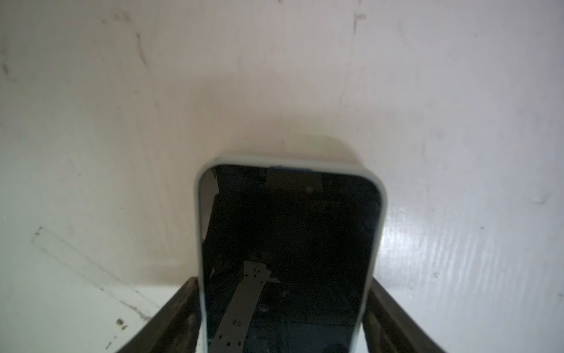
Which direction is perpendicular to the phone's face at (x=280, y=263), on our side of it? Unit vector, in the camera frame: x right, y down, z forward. x=-0.04, y=0.20, z=-0.98
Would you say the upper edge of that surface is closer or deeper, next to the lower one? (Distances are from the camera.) Closer.
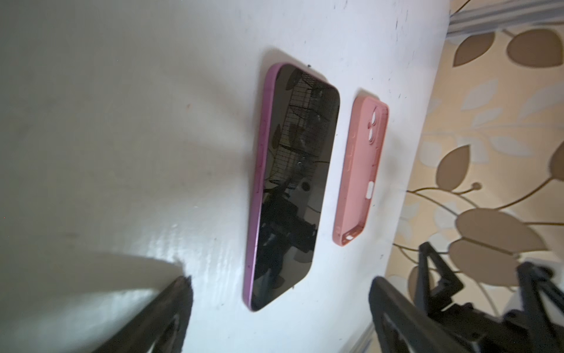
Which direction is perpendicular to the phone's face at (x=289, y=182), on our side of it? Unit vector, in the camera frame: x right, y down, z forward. x=0.71, y=0.22, z=-0.67
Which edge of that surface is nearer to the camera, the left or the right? The left edge.
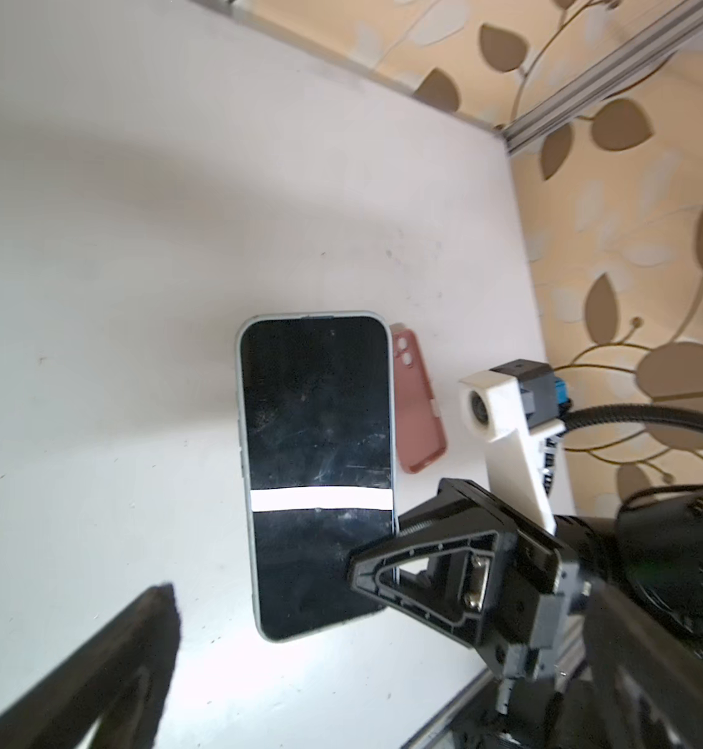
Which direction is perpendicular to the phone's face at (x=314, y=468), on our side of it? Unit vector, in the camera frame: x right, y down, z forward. x=0.32, y=0.10, z=-0.94
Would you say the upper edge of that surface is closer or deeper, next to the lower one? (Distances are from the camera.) Closer.
